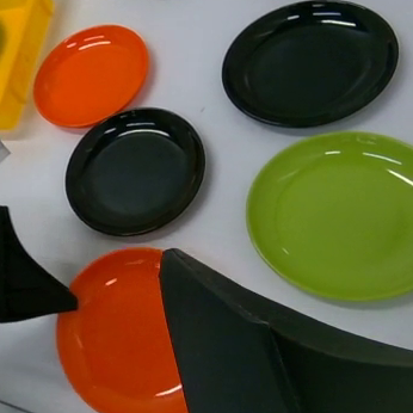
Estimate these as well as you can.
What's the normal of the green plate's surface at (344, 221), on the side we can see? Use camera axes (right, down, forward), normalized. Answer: [-0.15, -0.39, -0.91]
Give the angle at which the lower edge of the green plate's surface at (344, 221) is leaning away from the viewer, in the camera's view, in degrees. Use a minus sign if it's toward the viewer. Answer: -21
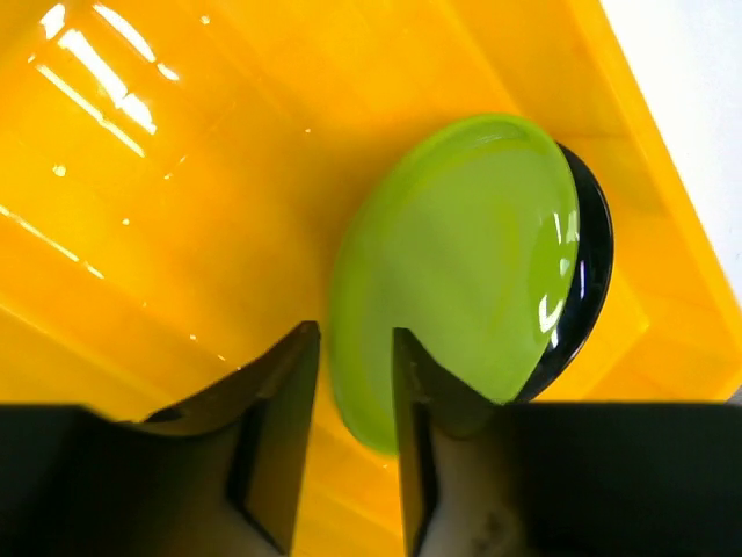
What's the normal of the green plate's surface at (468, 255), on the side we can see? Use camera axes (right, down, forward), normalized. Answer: [0.27, 0.22, -0.94]
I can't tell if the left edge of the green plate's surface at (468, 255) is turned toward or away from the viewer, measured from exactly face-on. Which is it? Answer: Toward the viewer.
